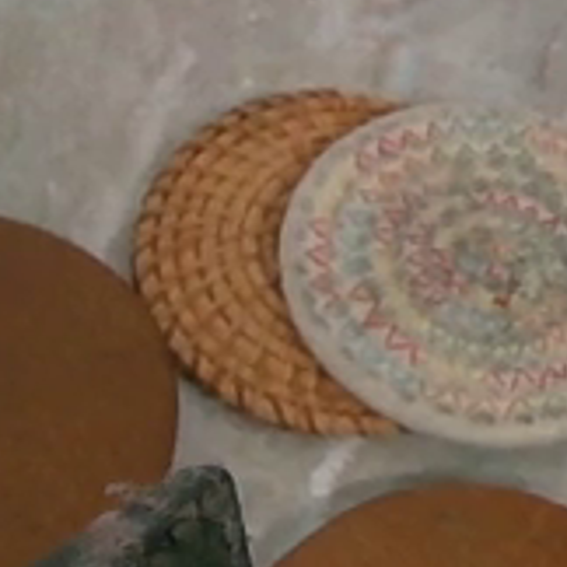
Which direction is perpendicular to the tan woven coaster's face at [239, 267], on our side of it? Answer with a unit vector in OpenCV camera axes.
x=0.12, y=-0.55, z=-0.83

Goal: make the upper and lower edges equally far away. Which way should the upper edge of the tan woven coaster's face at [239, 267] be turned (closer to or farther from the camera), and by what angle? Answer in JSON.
{"turn": "closer", "degrees": 34}

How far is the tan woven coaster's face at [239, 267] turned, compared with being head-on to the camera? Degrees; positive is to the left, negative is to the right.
-7

